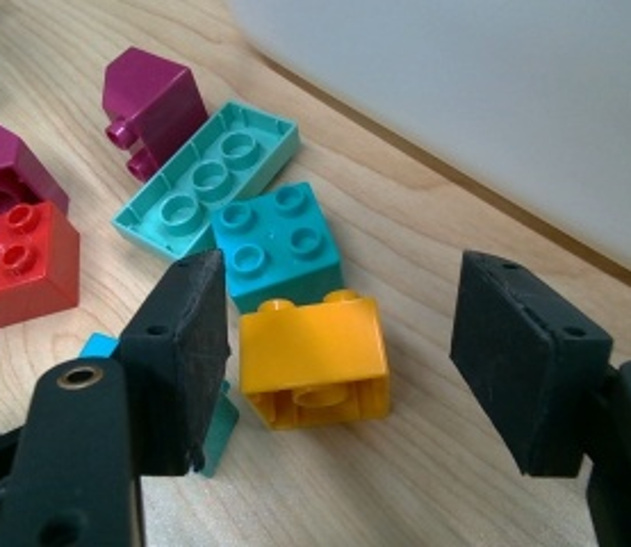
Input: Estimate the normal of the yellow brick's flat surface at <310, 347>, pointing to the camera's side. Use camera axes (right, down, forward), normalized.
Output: [-0.13, -0.57, -0.81]
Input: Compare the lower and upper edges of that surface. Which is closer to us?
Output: lower
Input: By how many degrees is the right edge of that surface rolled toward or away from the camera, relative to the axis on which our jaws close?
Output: toward by 9 degrees
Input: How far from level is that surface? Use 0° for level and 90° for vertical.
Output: 3 degrees
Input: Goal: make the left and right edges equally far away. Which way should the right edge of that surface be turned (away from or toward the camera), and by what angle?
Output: turn it away from the camera by 9 degrees
